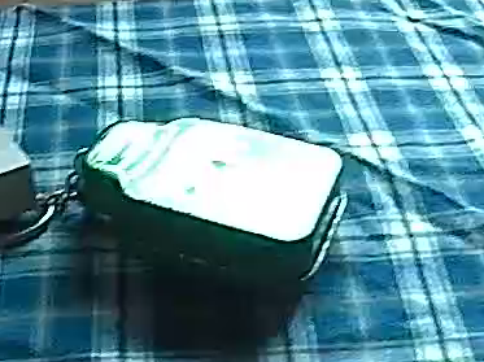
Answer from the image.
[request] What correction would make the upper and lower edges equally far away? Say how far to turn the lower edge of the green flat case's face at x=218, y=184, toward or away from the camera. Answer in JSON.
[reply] {"turn": "away", "degrees": 50}
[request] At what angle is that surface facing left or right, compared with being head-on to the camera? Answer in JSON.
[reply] {"direction": "none", "degrees": 0}
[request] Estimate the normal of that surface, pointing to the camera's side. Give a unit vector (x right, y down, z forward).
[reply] x=0.02, y=-0.77, z=-0.64
